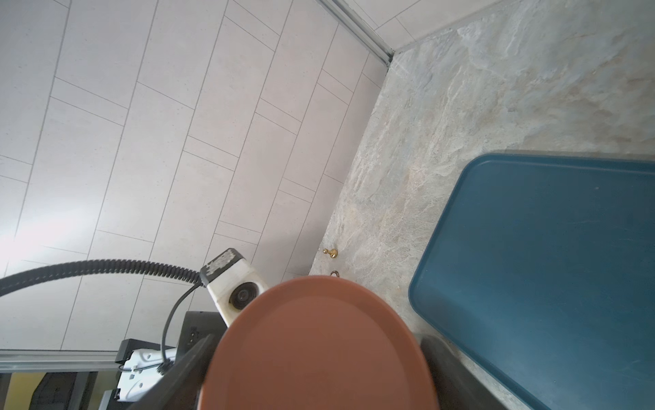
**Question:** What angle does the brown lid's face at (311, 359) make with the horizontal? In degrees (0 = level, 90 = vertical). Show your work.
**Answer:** Normal (right, down, forward): x=0.07, y=-0.54, z=-0.84
Up: x=-0.81, y=-0.30, z=-0.50
Result: 58 deg

